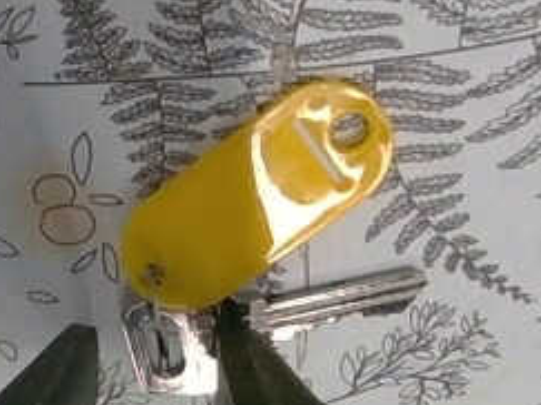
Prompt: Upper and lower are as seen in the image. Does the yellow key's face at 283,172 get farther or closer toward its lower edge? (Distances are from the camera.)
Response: Farther.

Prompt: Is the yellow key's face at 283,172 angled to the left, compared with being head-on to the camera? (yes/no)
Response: No.

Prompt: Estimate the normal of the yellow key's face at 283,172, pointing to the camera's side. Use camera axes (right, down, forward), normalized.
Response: (0.20, 0.35, -0.92)

